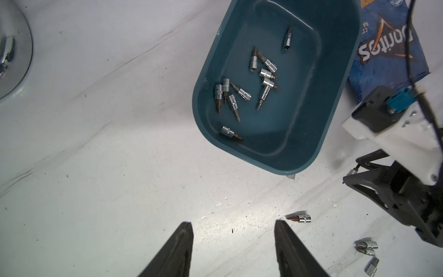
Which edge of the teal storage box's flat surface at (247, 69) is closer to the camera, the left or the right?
left
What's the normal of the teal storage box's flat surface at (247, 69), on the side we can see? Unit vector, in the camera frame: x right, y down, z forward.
x=0.16, y=0.00, z=-0.99
